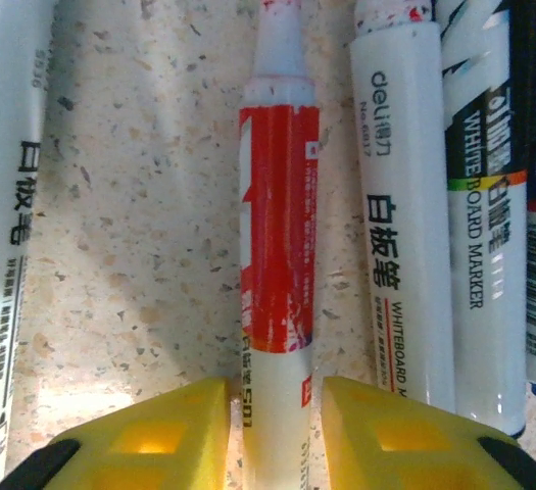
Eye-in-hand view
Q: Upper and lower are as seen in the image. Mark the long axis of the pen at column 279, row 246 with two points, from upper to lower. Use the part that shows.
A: column 277, row 0 and column 280, row 489
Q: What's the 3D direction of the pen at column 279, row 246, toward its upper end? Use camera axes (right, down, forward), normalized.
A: [-0.01, -0.98, -0.22]
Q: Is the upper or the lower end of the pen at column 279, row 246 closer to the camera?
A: upper
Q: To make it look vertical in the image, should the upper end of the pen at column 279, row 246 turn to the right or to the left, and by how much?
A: 0°
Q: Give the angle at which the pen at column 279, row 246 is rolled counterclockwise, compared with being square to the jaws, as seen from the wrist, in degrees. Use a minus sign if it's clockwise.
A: 0
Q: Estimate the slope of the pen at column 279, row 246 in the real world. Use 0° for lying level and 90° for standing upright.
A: 1°
